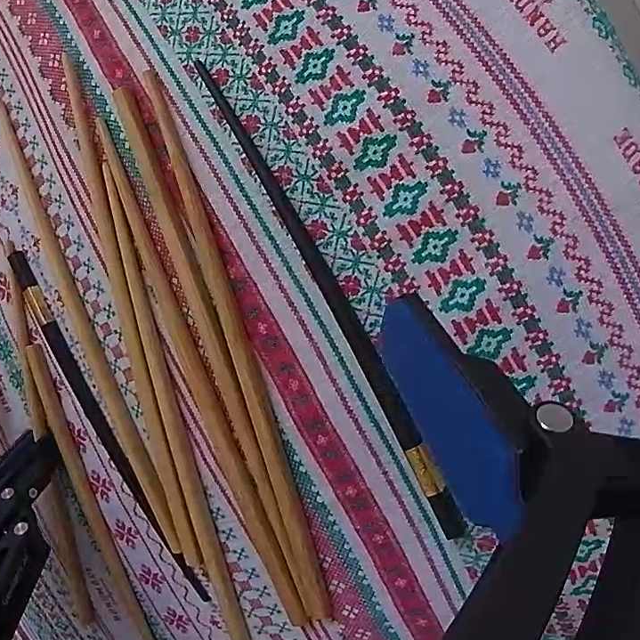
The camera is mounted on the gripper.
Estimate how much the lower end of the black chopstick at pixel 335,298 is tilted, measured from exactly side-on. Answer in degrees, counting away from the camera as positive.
2
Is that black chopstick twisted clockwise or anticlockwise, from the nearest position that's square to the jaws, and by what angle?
32° anticlockwise
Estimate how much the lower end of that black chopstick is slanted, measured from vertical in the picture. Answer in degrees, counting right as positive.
29
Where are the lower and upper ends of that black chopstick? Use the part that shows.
457,537 and 196,60
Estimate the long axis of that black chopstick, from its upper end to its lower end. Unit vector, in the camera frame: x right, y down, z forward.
x=0.48, y=0.87, z=0.05
